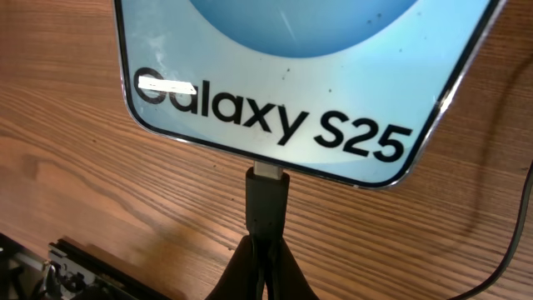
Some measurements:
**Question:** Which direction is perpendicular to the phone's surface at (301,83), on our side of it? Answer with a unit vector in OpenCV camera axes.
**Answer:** (-0.24, 0.42, -0.87)

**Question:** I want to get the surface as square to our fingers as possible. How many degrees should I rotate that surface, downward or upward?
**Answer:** turn it upward by 1°

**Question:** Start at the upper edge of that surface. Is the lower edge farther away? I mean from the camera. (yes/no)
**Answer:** yes

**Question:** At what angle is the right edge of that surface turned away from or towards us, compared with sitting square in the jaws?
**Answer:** towards us by 14°

